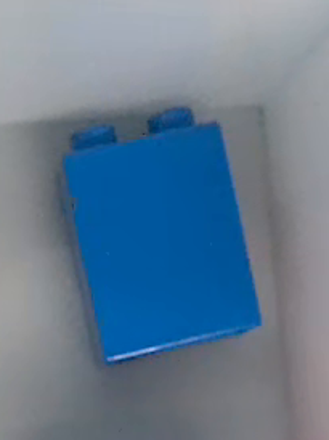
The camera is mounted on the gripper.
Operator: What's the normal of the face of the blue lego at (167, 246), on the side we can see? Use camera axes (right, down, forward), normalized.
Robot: [0.15, -0.15, -0.98]
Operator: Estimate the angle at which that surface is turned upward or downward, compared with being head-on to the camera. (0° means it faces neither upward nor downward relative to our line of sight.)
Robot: Up by 8°
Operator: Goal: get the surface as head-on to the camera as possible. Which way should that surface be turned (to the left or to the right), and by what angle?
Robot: Turn it left by 9°
